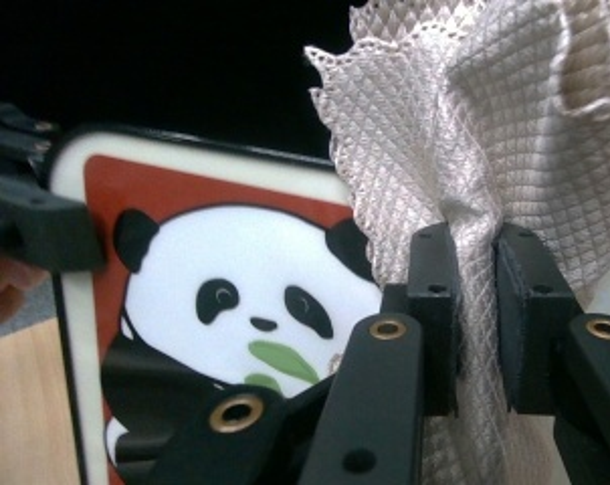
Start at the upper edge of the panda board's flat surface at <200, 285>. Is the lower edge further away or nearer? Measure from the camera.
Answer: Further away.
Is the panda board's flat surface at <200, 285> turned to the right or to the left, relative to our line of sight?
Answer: Left.
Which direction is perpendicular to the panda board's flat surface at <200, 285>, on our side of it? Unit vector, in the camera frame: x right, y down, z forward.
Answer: (-0.43, 0.28, -0.86)
